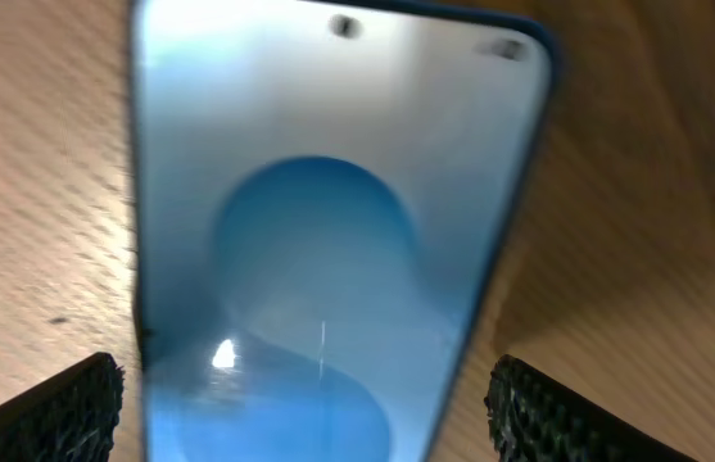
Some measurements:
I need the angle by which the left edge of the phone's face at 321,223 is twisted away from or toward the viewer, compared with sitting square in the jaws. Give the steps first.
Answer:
Normal (right, down, forward): (0.09, 0.36, -0.93)
Line between the fingertips: (0.99, 0.01, 0.11)
Result: 1 degree away.
